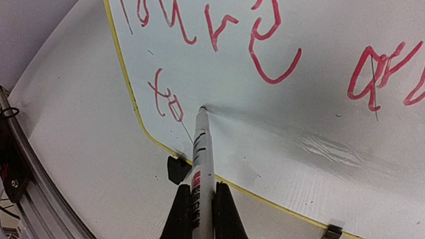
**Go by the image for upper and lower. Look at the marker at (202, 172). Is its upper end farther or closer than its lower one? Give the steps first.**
Ends: upper (202, 107); lower (203, 238)
Axis, lower to upper (right, down, forward): [-0.04, -0.47, 0.88]
Result: farther

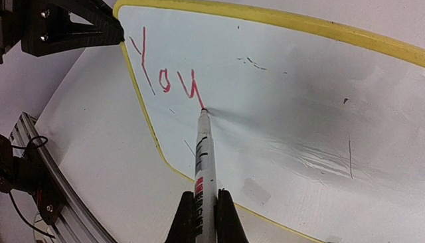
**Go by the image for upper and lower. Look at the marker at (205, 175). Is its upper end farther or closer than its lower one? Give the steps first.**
Ends: upper (204, 109); lower (205, 242)
Axis, lower to upper (right, down, forward): [-0.03, -0.55, 0.83]
Result: farther

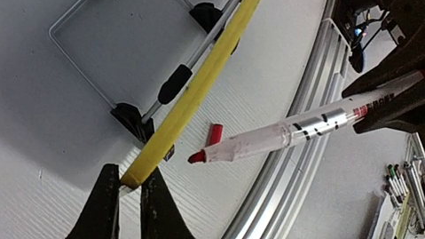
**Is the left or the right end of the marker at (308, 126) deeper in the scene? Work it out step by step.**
Ends: left (189, 160); right (422, 75)
Axis, right to left (right, down, forward): [-0.93, 0.20, -0.30]
Result: right

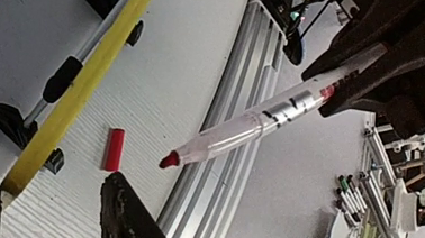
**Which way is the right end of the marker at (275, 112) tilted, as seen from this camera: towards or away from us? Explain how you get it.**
Ends: right (384, 45); left (160, 166)
Axis, left to right (right, down, forward): [0.77, -0.32, 0.55]
Result: away

